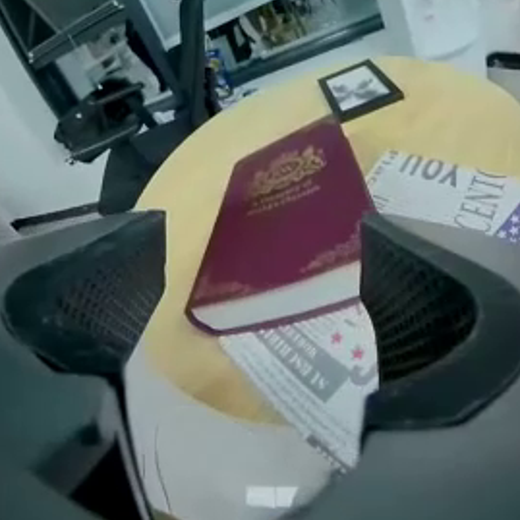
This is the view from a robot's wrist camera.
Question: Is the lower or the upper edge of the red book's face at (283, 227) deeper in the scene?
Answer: Upper

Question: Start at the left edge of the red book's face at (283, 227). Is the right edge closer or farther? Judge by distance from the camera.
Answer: Closer

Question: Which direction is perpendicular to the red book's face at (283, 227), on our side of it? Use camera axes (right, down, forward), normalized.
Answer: x=-0.53, y=-0.57, z=-0.62

